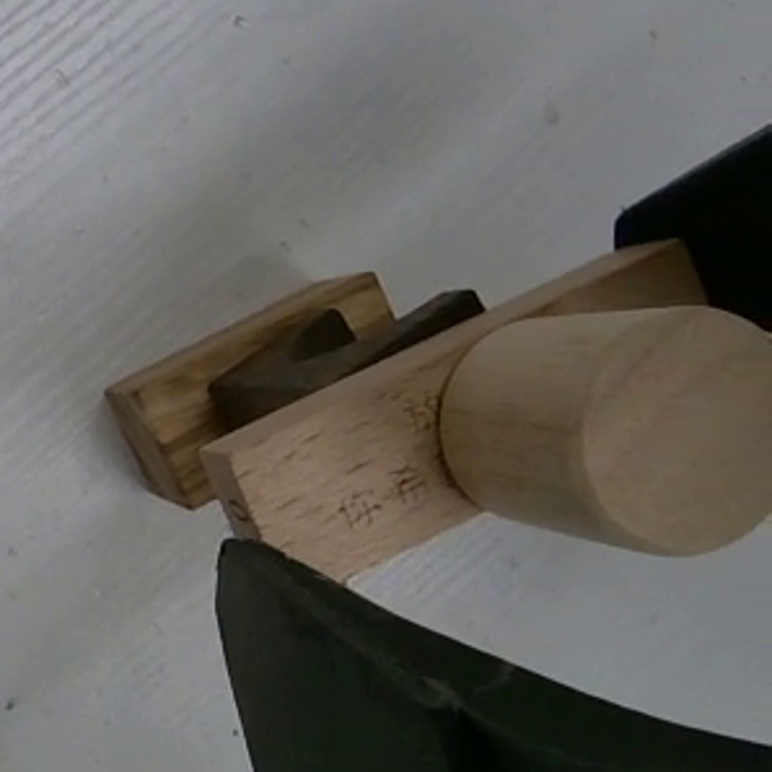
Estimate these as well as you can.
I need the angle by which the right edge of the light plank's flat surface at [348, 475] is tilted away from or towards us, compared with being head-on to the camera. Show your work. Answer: Normal (right, down, forward): (0.43, 0.01, -0.90)
Result: away by 24°
